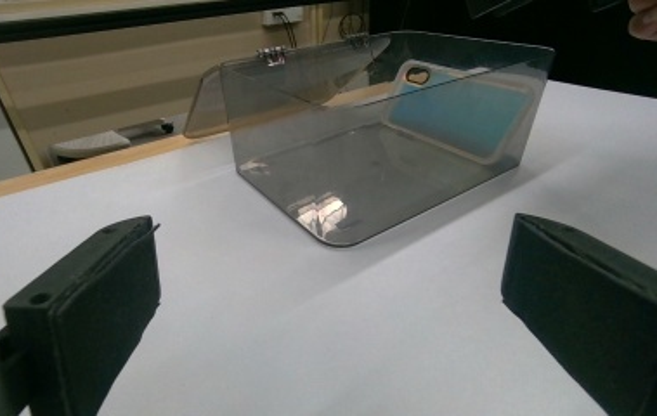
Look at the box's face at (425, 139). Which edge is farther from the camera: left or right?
right
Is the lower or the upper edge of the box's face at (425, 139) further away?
lower
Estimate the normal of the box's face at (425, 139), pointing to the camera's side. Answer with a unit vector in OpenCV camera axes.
[0.60, 0.46, -0.66]
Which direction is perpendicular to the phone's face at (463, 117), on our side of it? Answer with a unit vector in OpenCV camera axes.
[0.61, 0.45, -0.65]
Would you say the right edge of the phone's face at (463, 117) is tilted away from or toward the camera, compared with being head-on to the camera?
away
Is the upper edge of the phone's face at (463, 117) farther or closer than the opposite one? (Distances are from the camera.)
closer
